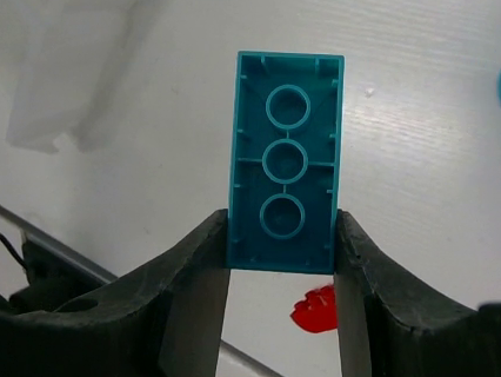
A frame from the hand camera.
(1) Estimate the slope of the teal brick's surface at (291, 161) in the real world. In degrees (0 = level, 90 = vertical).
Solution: 35°
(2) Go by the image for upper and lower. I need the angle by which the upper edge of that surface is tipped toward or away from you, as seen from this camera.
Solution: away from me by 6°
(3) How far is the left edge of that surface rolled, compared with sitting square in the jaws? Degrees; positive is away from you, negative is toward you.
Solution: 5
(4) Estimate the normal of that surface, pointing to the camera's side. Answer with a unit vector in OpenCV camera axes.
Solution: [-0.19, -0.04, -0.98]
